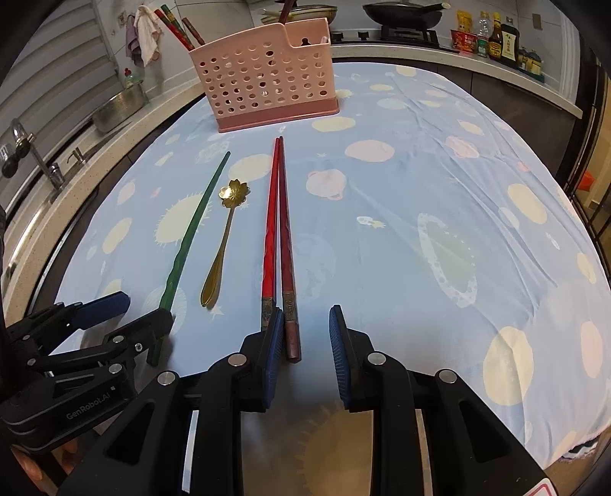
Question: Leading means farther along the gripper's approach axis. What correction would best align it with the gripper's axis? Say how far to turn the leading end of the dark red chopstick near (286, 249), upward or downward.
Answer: turn it downward by 39 deg

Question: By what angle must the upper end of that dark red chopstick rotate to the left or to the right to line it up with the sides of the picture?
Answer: turn it to the right by 4 deg

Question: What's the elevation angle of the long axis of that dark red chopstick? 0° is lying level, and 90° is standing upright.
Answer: 1 deg

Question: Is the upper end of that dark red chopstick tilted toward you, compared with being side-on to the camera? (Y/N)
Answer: N

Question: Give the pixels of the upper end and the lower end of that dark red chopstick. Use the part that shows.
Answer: (280, 136) and (294, 362)

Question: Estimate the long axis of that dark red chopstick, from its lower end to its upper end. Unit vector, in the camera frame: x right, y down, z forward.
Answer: [-0.10, -0.78, 0.62]

